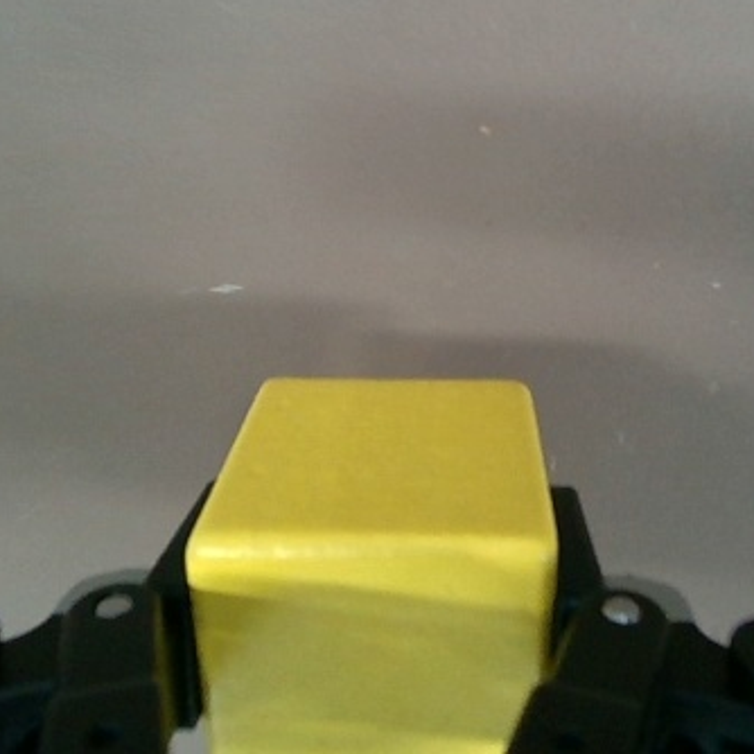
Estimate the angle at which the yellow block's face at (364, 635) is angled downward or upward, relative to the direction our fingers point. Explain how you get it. Normal (right, down, forward): x=-0.09, y=0.41, z=-0.91
Fingers: x=0.08, y=-0.29, z=0.95
Result: Down by 7 degrees.
